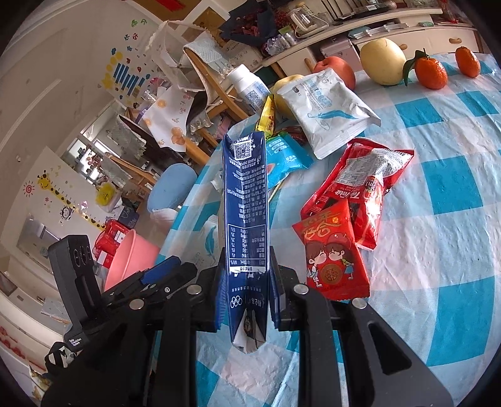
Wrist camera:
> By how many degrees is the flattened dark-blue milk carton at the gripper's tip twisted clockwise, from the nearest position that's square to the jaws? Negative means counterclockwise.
-1
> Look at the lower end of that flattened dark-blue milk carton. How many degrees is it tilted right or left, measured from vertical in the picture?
1 deg right
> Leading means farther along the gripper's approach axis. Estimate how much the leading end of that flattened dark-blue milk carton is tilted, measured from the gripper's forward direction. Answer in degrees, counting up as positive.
66
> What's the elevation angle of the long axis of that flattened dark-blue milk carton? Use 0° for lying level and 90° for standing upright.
27 deg
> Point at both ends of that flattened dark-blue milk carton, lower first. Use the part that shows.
(248, 353) and (245, 130)
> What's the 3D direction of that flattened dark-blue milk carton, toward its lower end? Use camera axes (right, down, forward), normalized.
[0.02, 0.99, -0.16]
